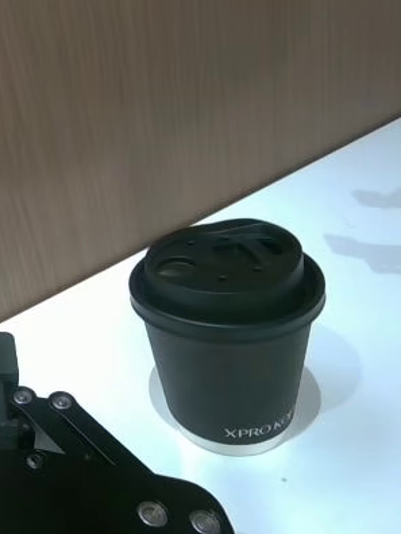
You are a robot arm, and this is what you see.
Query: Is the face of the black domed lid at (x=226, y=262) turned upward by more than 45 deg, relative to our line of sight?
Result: yep
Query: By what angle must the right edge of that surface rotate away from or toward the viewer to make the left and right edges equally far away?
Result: turn it away from the viewer by 4 deg
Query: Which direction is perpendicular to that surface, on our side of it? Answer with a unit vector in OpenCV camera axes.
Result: (-0.06, -0.84, -0.54)
